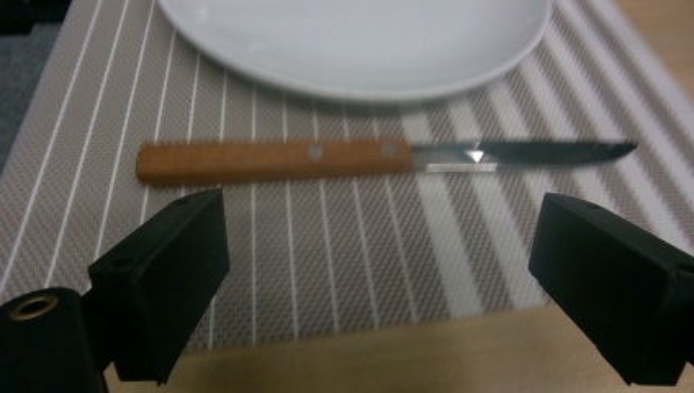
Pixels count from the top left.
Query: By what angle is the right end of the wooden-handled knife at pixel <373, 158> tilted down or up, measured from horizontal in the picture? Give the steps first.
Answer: Ends: right <637, 152>; left <135, 165>
Result: 2 degrees up.
